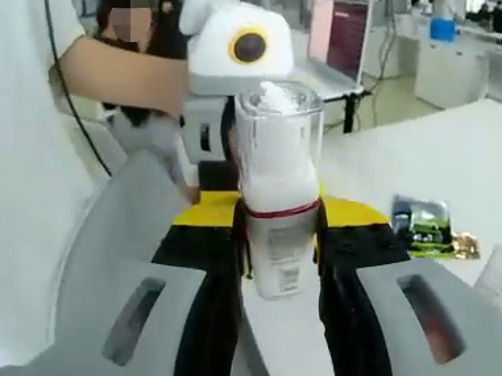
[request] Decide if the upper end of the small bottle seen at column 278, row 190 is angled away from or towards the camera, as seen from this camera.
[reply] towards the camera
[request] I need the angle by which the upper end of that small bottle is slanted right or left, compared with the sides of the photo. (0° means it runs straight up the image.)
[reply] 2° left
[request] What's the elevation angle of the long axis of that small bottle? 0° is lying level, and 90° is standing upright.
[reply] 83°
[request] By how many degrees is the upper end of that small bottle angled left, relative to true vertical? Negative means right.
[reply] 1
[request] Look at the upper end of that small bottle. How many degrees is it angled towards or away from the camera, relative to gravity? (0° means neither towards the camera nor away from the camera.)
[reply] 7° away from the camera
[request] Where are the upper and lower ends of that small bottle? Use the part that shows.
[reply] column 275, row 82 and column 281, row 297
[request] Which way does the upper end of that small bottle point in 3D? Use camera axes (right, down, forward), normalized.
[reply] (-0.05, -0.85, -0.52)
